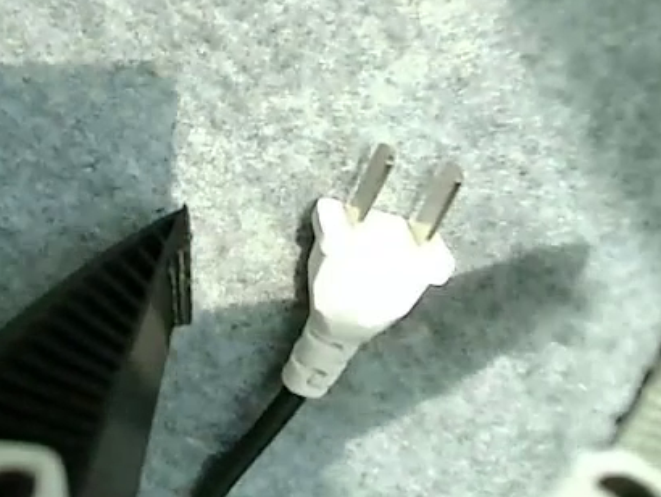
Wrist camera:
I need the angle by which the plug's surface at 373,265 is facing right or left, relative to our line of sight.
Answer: Right by 22 degrees.
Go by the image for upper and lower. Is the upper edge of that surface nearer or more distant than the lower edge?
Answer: Nearer.
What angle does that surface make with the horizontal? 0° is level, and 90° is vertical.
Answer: 26 degrees.
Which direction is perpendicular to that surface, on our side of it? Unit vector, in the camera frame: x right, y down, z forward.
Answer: x=0.31, y=0.17, z=-0.93
